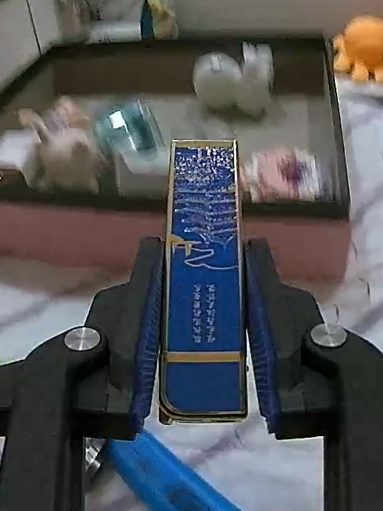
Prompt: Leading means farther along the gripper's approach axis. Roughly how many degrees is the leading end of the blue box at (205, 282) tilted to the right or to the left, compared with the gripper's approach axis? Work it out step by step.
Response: Ends: upper (200, 140); lower (209, 422)
Axis, lower to upper (right, down, forward): x=-0.01, y=-0.87, z=0.49
Fingers: x=0.01, y=-0.49, z=0.87
Result: 1° left.

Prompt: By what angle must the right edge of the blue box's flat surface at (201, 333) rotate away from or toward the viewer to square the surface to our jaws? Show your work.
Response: Normal (right, down, forward): x=-0.02, y=-0.45, z=-0.89
Line between the fingertips: x=1.00, y=0.00, z=-0.01
Result: 0°.

